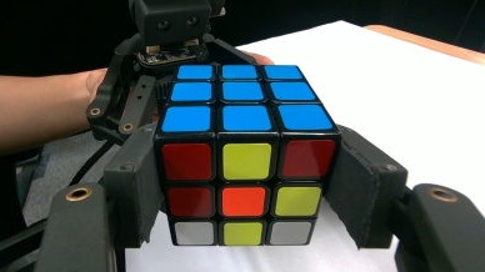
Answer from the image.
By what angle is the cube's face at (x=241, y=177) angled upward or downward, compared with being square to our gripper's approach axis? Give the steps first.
Normal (right, down, forward): (0.11, 0.62, -0.78)
Fingers: (-0.08, -0.35, 0.93)
Result: 18 deg down
